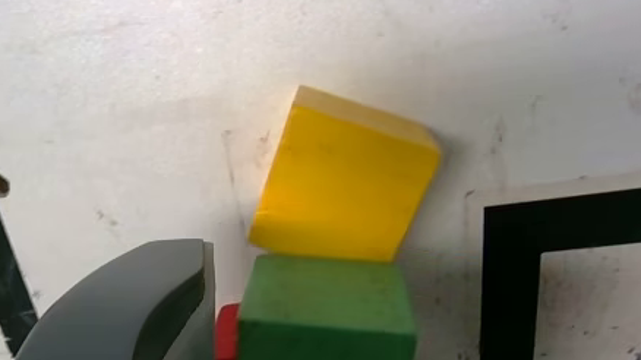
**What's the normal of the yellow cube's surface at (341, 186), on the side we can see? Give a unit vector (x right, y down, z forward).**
(0.01, 0.24, -0.97)

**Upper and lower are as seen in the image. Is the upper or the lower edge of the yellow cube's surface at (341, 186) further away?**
The lower edge

